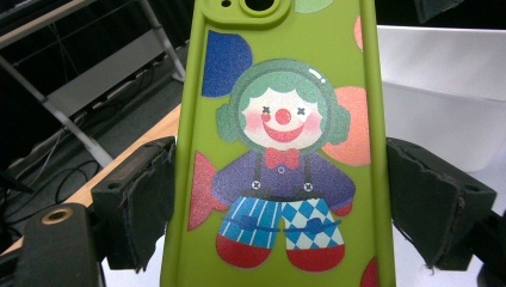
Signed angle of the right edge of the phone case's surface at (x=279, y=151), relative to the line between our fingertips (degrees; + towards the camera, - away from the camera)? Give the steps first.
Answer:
Normal (right, down, forward): x=-0.04, y=-0.24, z=-0.97
Line between the fingertips: x=1.00, y=0.00, z=0.00
Result: 2
